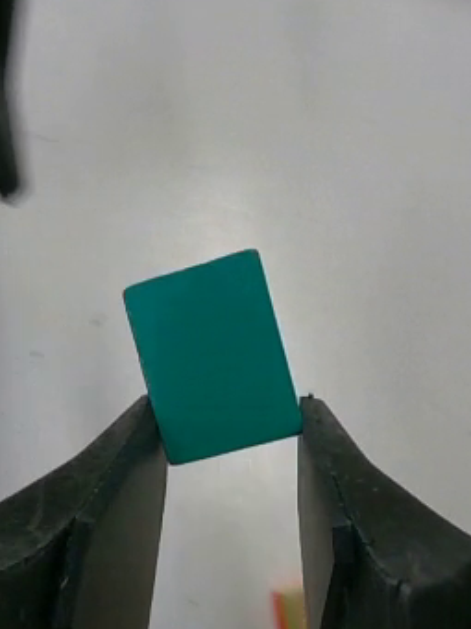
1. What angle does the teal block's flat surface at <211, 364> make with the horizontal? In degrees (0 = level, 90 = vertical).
22 deg
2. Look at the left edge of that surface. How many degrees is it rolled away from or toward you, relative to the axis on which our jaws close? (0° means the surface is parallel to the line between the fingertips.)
toward me by 4 deg
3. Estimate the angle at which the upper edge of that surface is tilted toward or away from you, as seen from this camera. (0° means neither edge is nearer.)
toward me by 8 deg
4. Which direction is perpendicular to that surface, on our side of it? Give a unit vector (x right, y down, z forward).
x=0.03, y=0.07, z=-1.00
